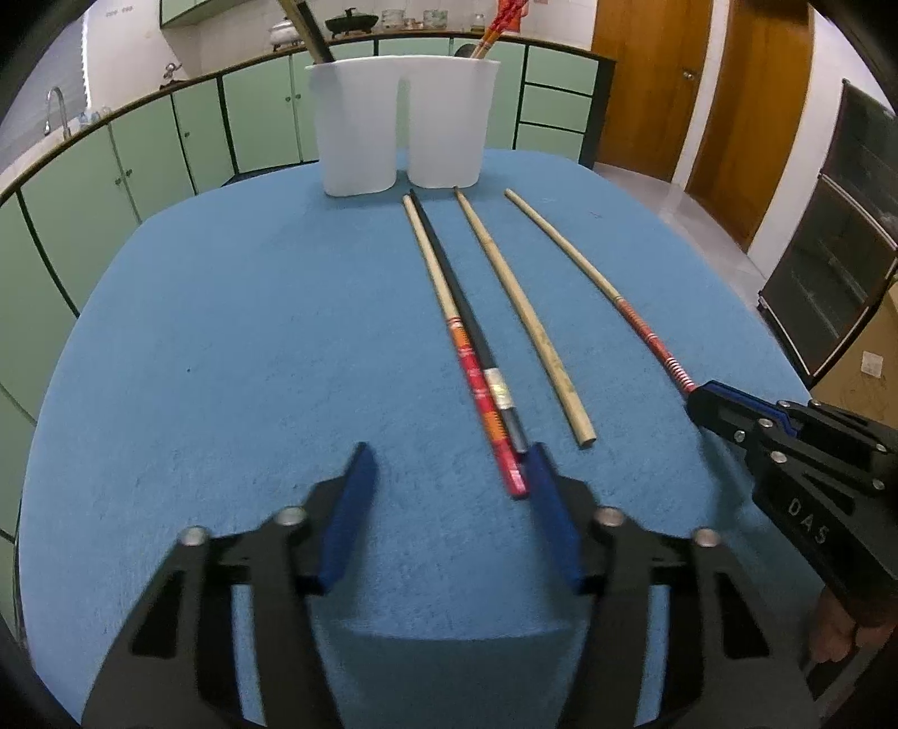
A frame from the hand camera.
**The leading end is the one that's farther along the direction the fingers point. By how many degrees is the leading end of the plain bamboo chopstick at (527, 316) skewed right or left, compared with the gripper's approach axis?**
16° left

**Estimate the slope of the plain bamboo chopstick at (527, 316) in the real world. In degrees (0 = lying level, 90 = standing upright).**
0°

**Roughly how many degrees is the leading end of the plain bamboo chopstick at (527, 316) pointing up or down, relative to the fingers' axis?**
37° up

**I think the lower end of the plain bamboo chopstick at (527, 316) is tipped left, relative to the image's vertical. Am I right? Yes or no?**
No

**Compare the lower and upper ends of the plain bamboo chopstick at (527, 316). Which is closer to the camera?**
Lower

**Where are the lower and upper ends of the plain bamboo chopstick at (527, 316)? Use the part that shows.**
(590, 446) and (455, 192)

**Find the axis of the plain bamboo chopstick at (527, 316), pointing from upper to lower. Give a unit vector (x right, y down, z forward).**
x=0.22, y=0.77, z=-0.60

